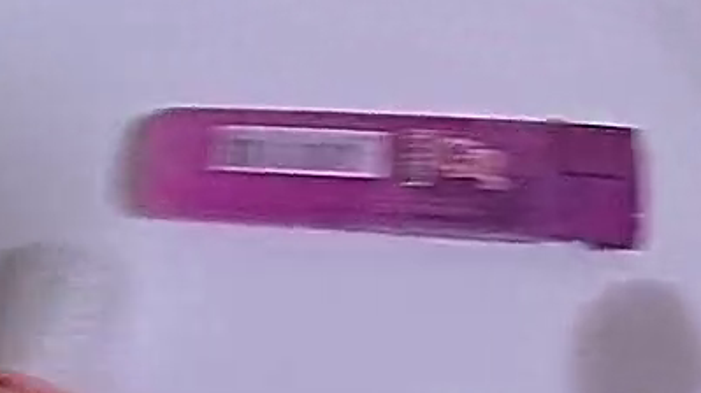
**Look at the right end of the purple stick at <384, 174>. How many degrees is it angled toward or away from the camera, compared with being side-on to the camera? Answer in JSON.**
{"direction": "toward", "degrees": 6}

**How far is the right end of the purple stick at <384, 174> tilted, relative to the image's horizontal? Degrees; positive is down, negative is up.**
3

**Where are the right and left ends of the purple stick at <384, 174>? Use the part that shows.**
<646, 189> and <120, 163>

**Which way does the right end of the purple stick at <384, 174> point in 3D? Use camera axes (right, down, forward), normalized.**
[0.99, 0.05, -0.12]

